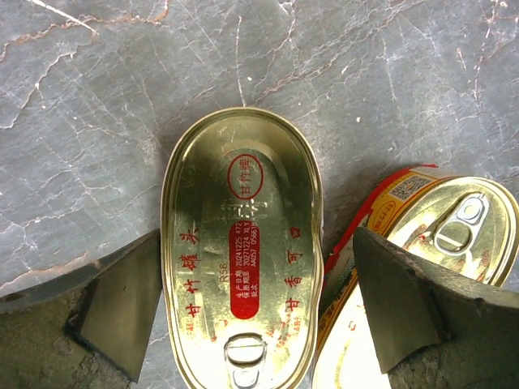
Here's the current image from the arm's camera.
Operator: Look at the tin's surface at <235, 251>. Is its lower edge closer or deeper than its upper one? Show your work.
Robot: Normal (right, down, forward): [0.12, 0.22, -0.97]
Result: deeper
